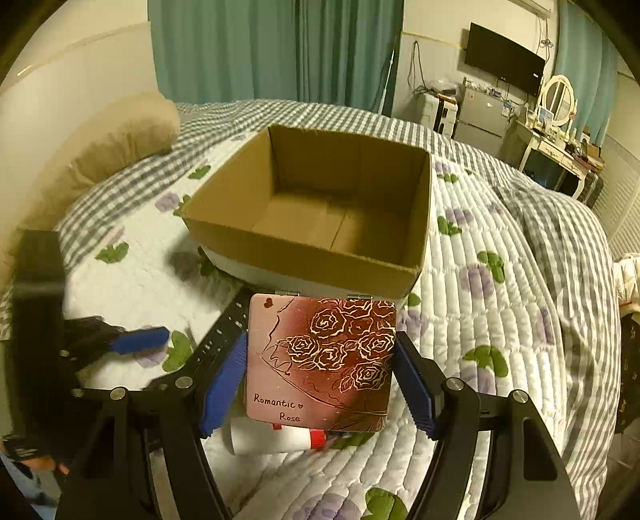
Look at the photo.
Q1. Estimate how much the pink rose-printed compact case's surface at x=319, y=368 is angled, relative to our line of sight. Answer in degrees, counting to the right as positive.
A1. -5

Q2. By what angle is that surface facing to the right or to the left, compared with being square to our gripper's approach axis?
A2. Left by 6 degrees

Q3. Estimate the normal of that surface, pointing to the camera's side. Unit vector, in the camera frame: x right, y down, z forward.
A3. (-0.08, -0.29, -0.95)

